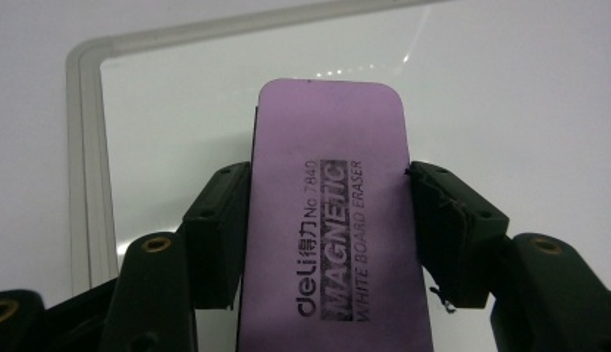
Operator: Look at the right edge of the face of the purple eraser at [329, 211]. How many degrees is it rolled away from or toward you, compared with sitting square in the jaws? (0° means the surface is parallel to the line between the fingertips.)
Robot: away by 3 degrees
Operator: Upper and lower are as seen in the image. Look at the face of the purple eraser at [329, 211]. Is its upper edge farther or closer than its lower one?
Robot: farther
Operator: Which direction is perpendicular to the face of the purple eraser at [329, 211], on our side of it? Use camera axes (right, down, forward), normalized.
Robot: [0.07, -0.43, -0.90]
